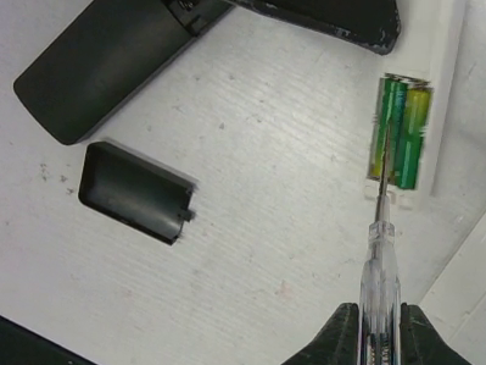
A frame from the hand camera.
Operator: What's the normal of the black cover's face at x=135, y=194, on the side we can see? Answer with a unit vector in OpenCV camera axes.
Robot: (-0.37, 0.33, -0.87)
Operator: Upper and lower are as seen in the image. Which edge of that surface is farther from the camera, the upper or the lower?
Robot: Lower.
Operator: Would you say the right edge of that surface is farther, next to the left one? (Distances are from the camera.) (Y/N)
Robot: N
